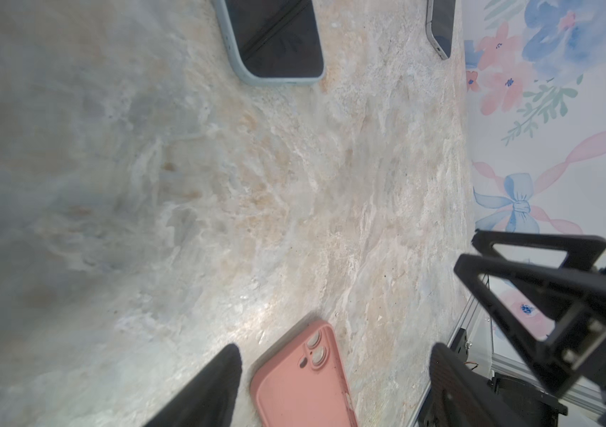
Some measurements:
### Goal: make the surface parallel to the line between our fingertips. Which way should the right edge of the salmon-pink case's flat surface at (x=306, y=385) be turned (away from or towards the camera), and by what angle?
turn it 44 degrees towards the camera

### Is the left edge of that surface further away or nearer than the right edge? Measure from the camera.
nearer

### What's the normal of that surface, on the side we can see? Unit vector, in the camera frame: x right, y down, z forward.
(0.61, 0.05, -0.79)

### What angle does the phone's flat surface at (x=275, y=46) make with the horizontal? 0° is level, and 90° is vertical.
1 degree

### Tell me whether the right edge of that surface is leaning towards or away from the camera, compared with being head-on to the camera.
away

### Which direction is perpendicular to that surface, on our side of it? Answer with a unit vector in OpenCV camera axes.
(0.60, 0.02, -0.80)

